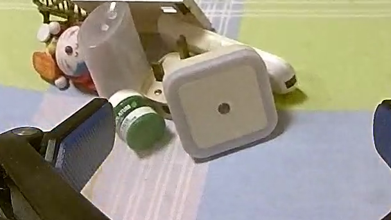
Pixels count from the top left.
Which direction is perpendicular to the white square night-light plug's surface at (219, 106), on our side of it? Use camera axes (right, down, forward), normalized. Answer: [0.17, 0.47, -0.87]
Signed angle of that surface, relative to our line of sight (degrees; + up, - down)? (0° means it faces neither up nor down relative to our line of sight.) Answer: -28
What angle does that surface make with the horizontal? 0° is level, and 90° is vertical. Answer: 68 deg
